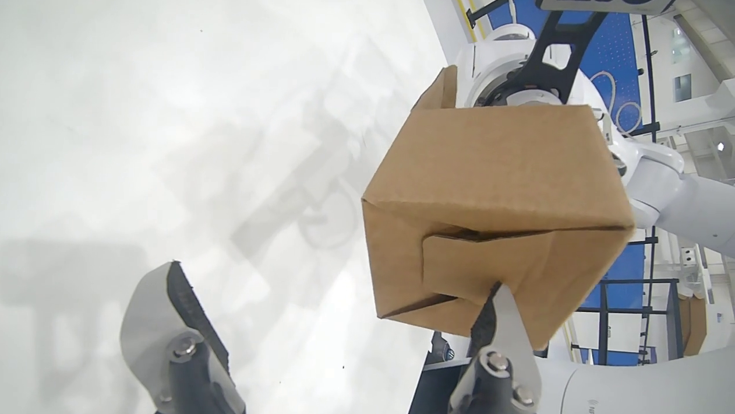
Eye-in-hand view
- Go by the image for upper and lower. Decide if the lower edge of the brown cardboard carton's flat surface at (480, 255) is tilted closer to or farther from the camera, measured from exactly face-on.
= farther from the camera
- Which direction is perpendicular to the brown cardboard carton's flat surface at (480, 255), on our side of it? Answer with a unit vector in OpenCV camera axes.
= (-0.29, 0.62, -0.73)
